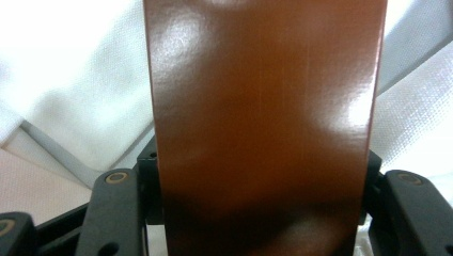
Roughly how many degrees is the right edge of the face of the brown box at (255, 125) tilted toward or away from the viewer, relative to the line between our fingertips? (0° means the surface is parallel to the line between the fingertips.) 1 degree toward
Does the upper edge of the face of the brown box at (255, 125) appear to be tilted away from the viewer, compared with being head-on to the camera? nope
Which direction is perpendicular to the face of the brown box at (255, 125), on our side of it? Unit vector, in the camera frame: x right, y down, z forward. [-0.02, 0.22, -0.97]
